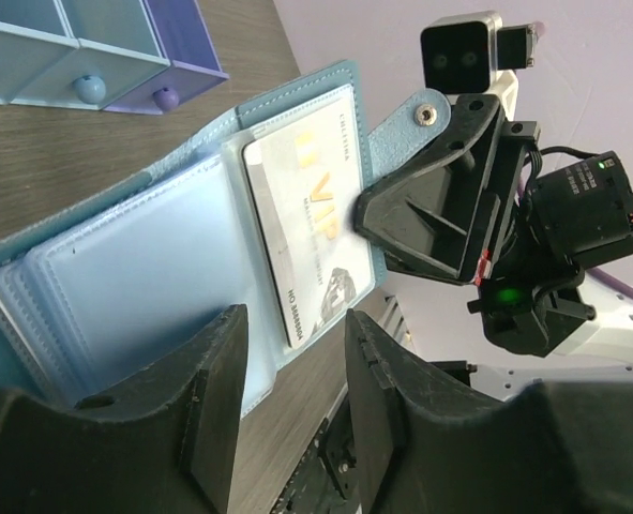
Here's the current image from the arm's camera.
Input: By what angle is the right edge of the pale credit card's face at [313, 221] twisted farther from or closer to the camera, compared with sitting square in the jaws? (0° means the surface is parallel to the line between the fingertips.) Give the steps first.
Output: Normal (right, down, forward): (0.78, 0.20, -0.59)
Line between the fingertips: (1.00, 0.00, 0.04)
Result: farther from the camera by 50 deg
